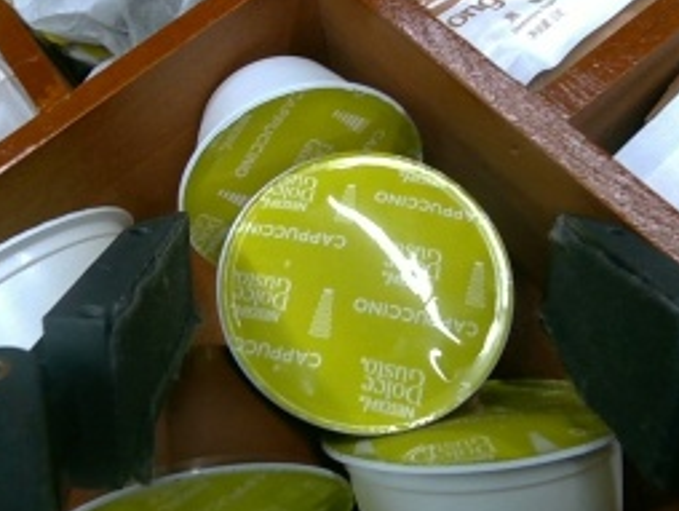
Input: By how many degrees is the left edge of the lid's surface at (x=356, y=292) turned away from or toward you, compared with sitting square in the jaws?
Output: 4 degrees away.
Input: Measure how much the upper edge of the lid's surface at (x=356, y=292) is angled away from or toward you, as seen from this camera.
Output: 16 degrees away.
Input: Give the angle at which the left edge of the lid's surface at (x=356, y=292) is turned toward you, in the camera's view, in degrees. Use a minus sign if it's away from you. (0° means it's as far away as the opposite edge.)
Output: 0
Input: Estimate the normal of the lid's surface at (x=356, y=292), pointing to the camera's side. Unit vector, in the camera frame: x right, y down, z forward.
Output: x=-0.03, y=-0.33, z=-0.94
